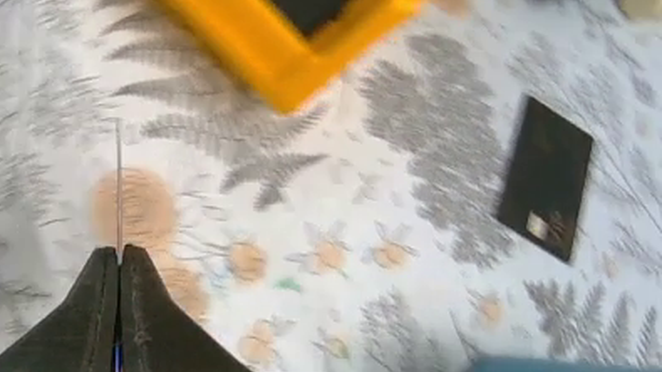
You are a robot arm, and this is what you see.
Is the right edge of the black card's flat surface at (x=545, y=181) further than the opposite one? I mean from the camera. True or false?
true
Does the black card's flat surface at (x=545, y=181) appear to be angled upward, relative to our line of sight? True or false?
true
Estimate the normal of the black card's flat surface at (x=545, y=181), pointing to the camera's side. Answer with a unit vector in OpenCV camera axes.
[0.54, -0.26, -0.80]
